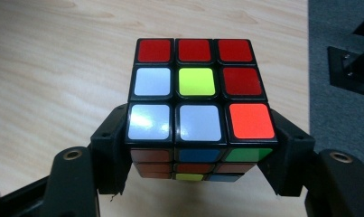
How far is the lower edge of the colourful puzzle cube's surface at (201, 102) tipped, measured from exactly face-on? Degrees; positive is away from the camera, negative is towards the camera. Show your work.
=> Normal (right, down, forward): (0.04, -0.46, -0.88)
Result: -30
